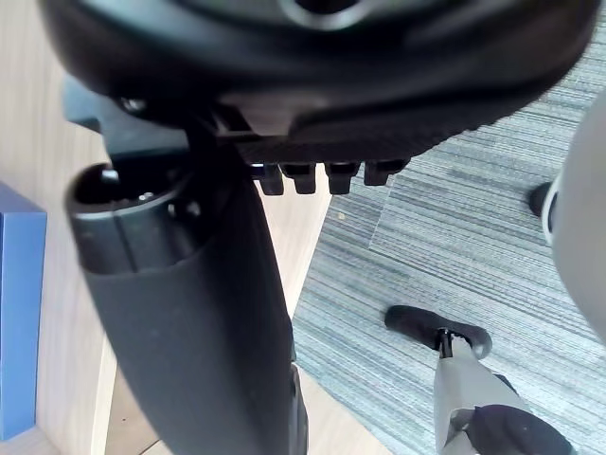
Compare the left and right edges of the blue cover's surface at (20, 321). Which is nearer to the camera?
Left
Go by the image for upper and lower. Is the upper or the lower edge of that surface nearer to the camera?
Upper
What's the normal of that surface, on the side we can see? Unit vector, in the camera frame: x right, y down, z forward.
(0.81, 0.37, -0.46)
